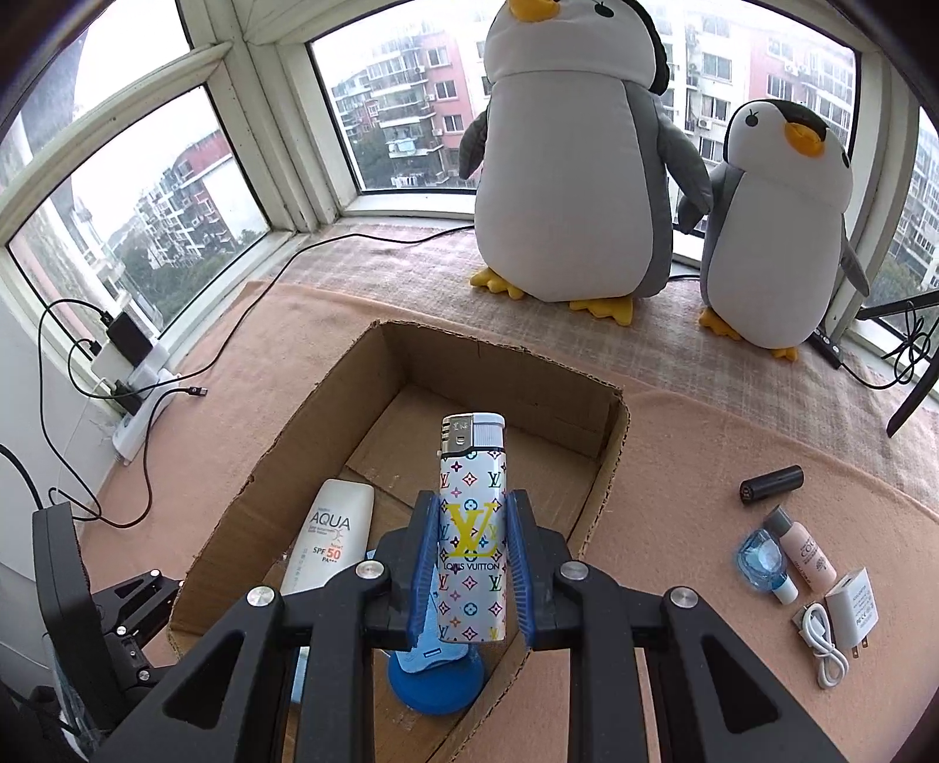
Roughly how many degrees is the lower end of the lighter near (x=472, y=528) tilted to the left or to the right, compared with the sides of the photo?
0 degrees
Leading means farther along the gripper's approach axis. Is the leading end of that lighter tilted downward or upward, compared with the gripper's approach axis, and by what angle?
up by 56 degrees
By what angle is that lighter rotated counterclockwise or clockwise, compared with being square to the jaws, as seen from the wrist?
CCW by 1 degree
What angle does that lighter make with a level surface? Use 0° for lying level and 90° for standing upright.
14 degrees
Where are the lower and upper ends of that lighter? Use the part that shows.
(x=473, y=643) and (x=471, y=412)
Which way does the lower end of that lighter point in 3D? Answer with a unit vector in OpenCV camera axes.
(0.01, 0.92, -0.40)
